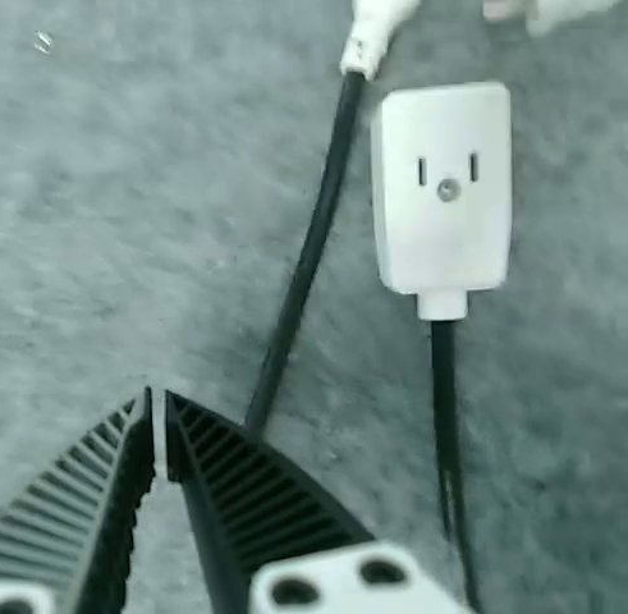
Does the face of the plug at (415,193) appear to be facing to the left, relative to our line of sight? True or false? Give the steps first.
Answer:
Normal (right, down, forward): [0.09, 0.12, -0.99]
Result: false
